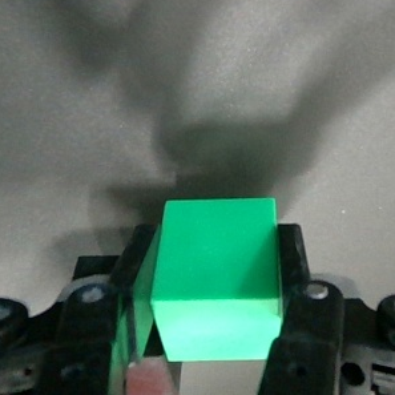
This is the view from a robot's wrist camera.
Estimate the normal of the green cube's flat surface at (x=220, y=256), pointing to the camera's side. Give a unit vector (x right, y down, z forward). x=-0.06, y=-0.65, z=-0.76
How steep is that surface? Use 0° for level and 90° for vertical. 89°.
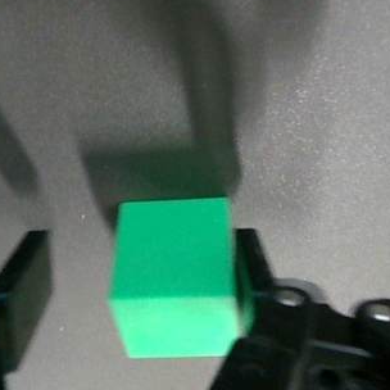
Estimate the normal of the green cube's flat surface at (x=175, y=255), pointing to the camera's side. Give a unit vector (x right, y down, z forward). x=-0.04, y=-0.58, z=-0.81
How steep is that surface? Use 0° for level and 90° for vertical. 85°.
